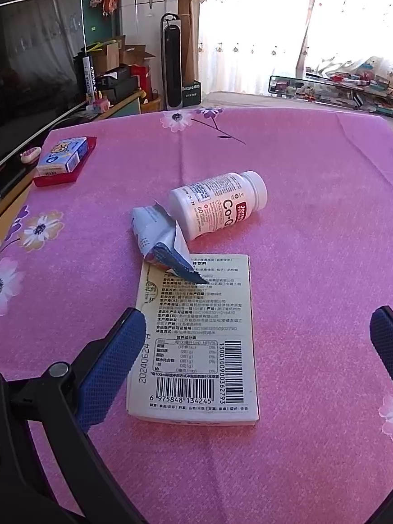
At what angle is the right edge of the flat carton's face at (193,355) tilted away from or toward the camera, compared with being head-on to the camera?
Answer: toward by 7°
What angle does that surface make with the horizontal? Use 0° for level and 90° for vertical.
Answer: 1°
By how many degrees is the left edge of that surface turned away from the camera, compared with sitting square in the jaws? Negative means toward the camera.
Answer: -3
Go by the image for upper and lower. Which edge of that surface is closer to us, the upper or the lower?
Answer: lower
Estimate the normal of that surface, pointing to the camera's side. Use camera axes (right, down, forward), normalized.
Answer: [-0.08, -0.63, -0.77]
